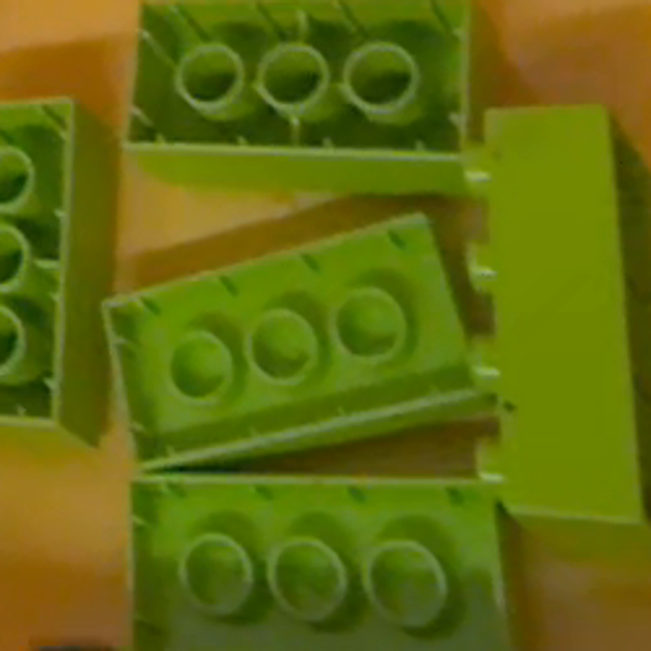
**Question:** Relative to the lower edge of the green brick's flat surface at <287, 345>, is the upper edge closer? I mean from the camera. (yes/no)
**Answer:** no

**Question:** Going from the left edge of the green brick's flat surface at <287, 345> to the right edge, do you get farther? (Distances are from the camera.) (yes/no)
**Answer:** no

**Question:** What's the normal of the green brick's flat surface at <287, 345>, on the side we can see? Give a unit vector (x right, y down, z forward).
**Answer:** x=-0.32, y=-0.26, z=-0.91

